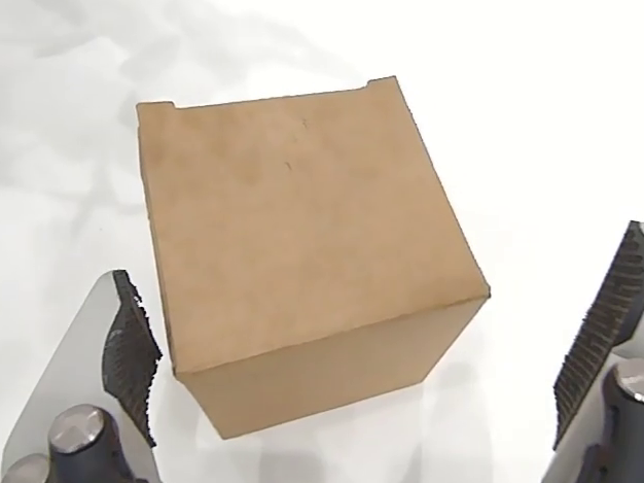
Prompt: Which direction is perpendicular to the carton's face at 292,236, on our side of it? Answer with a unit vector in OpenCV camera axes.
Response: x=0.02, y=-0.48, z=-0.88

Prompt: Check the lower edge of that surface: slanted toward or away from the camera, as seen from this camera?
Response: Toward the camera

